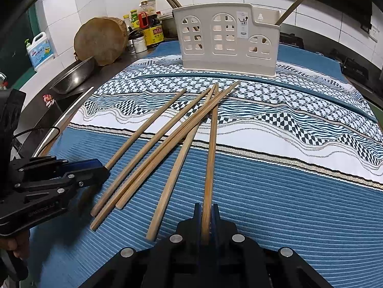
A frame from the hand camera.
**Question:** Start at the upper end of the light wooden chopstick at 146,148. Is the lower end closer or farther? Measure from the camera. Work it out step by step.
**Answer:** Ends: lower 92,215; upper 210,88
Axis, upper to lower (right, down, forward): x=-0.57, y=0.67, z=-0.49
Result: closer

